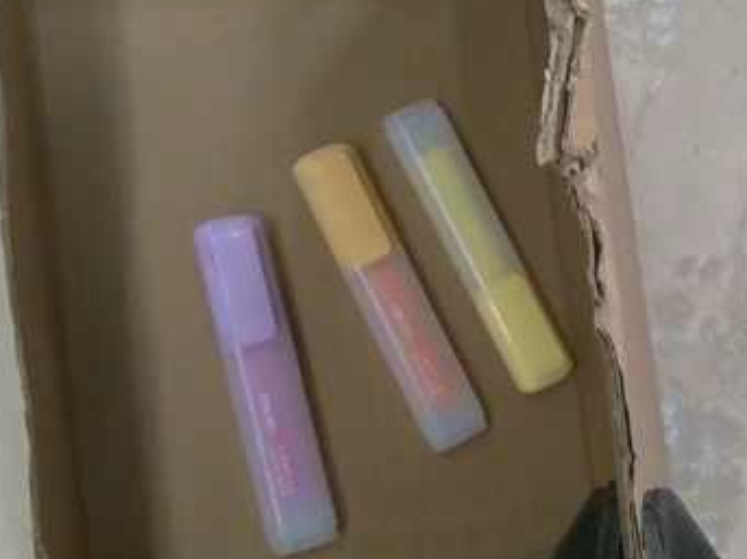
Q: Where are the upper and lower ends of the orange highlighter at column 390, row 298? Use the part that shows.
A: column 318, row 149 and column 460, row 442
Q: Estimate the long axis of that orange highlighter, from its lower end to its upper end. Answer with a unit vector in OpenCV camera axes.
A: (-0.42, -0.91, 0.05)
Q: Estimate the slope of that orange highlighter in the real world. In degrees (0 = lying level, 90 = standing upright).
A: 0 degrees
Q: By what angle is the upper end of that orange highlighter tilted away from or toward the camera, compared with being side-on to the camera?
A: 2 degrees away
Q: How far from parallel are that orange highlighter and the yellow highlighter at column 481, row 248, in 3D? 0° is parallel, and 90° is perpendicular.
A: 4 degrees
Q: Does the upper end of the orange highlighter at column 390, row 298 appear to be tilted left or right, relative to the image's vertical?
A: Left
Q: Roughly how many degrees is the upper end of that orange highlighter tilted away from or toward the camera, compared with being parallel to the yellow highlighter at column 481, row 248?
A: 4 degrees toward
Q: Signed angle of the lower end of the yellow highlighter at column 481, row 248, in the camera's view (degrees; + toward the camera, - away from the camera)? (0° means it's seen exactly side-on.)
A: 6
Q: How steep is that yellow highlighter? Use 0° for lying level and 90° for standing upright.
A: 4 degrees
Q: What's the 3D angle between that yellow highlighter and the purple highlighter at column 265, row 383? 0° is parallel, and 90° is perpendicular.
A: 14 degrees
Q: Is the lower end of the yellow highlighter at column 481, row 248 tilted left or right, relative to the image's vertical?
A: Right
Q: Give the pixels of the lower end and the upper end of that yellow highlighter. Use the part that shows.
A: column 551, row 385 and column 408, row 107
